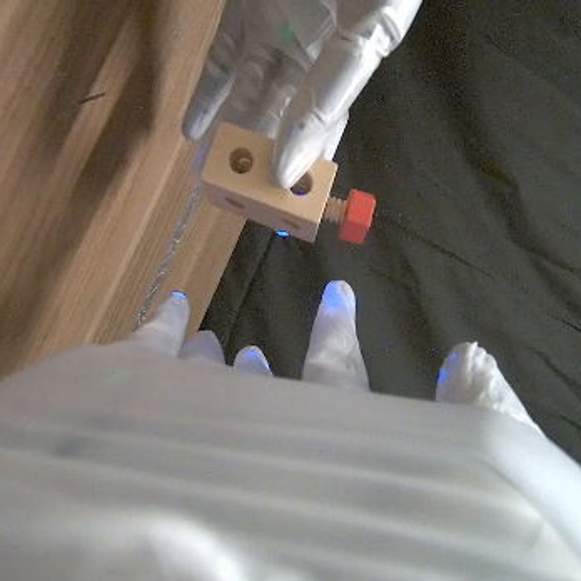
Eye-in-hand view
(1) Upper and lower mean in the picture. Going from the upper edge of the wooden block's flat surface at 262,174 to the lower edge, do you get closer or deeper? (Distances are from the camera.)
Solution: closer
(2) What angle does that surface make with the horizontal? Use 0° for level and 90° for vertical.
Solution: 89°
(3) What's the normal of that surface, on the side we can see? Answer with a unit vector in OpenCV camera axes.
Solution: [0.00, -0.18, -0.98]
